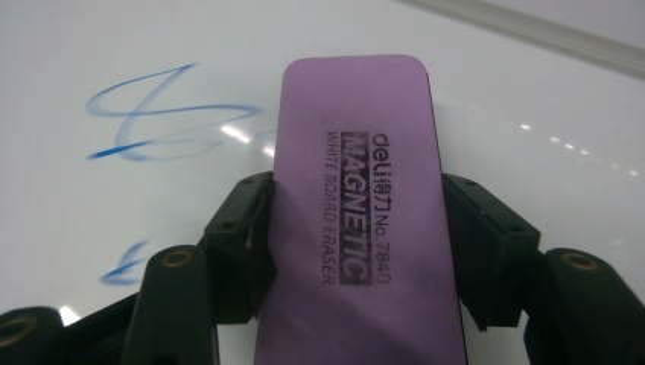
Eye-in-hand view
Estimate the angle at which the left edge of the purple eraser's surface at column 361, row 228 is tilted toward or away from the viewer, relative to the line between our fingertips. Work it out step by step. Normal (right, down, forward): [-0.08, -0.35, -0.93]
Line between the fingertips: [1.00, 0.01, 0.01]
Result: Away by 5°.
